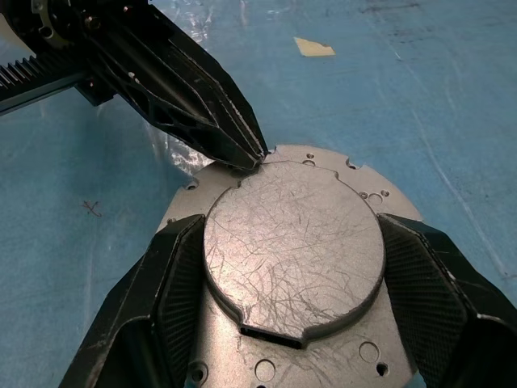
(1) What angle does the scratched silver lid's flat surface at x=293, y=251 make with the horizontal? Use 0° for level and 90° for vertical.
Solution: 4°.
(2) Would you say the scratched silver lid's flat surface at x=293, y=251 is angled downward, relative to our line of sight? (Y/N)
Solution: N
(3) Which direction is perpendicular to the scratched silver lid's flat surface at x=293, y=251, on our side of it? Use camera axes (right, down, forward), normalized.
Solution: x=0.00, y=-0.63, z=-0.77
